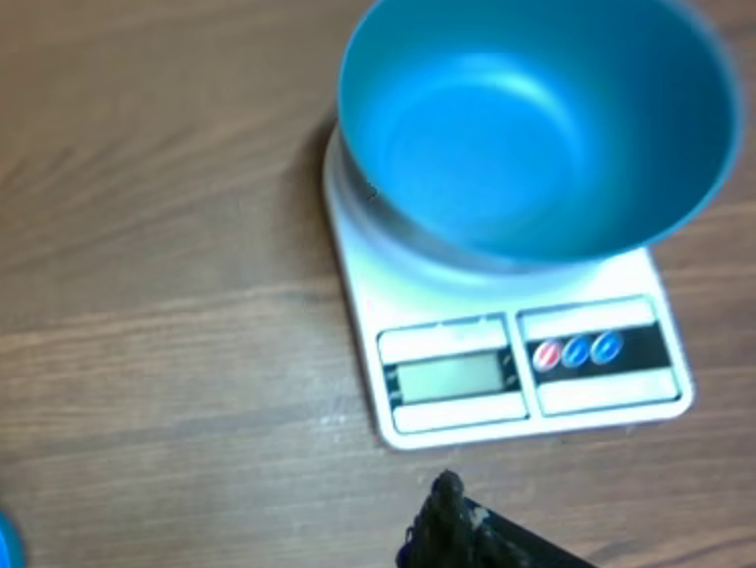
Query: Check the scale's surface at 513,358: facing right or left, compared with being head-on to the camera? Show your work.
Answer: Normal (right, down, forward): (0.24, -0.21, -0.95)
Result: right
